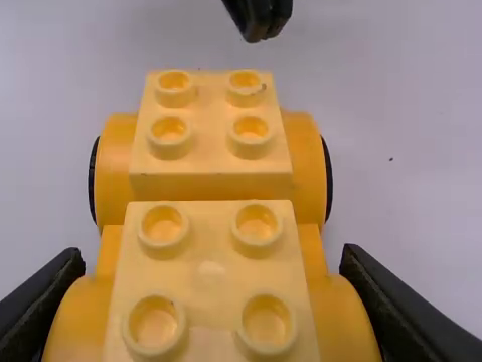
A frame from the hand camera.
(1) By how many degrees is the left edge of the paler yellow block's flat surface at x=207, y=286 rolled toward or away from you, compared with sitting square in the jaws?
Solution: 1 degree toward.
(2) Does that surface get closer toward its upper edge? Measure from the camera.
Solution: No.
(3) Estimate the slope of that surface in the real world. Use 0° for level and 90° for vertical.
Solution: 1 degree.
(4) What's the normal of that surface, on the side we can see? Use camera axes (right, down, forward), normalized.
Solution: [0.05, -0.57, -0.82]
